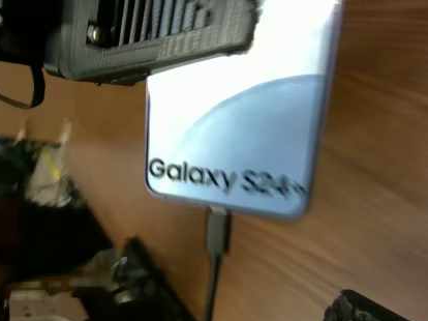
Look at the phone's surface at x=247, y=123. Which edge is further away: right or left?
left

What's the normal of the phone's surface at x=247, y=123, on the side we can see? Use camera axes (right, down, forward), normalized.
x=-0.30, y=0.07, z=-0.95

